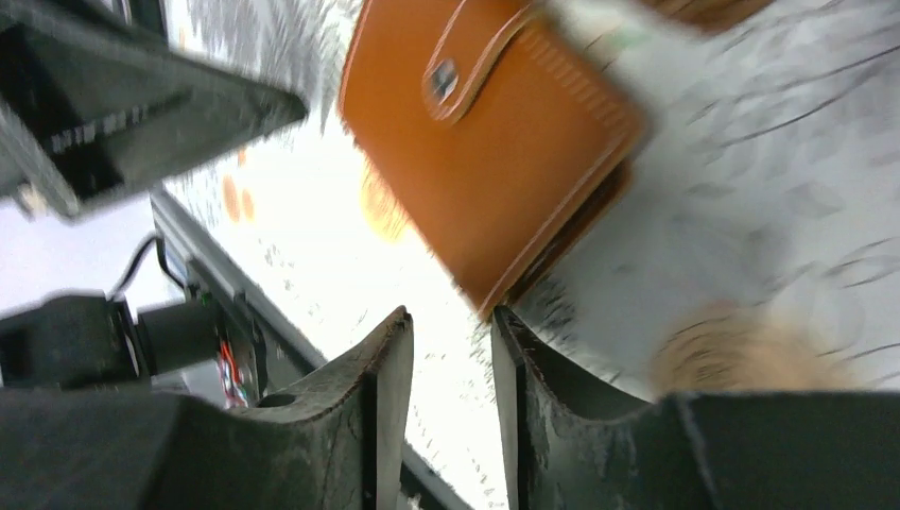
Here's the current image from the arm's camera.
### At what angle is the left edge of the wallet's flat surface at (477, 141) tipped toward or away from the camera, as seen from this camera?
away by 42°

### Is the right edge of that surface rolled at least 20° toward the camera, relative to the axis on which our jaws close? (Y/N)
Y

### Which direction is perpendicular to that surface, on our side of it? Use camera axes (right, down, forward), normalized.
x=-0.71, y=0.20, z=-0.68

